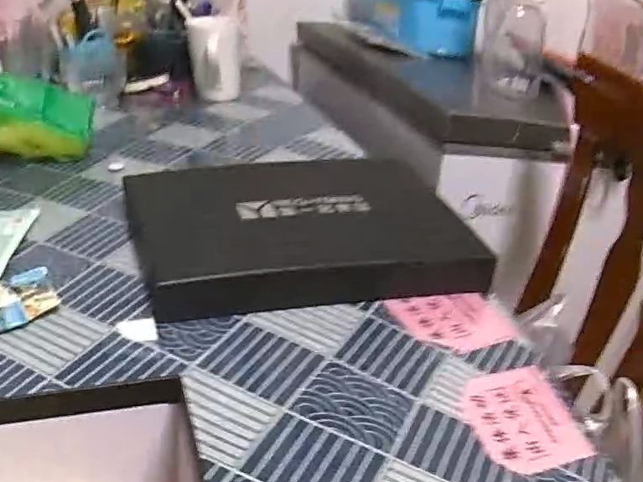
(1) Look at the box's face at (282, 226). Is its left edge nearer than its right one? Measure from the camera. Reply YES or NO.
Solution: YES
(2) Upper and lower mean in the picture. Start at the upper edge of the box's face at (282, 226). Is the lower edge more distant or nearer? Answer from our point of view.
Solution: nearer
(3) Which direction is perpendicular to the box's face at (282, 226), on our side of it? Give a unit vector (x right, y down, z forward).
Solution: (0.12, -0.85, -0.51)
